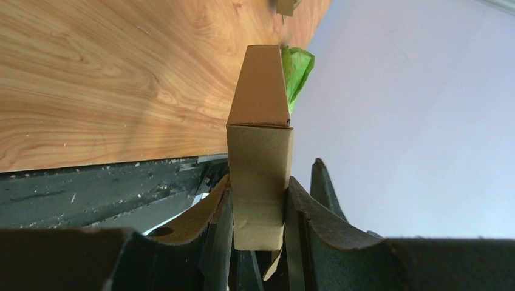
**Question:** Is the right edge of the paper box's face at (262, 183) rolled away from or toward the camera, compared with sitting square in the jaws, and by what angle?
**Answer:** 0°

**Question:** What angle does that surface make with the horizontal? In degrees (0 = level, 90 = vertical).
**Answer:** 67°

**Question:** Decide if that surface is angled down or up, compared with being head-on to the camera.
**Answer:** down

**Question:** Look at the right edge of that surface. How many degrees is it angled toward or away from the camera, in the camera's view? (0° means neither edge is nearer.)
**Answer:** 0°

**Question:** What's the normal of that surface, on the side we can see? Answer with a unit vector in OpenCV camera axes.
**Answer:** (-0.01, 0.54, -0.84)

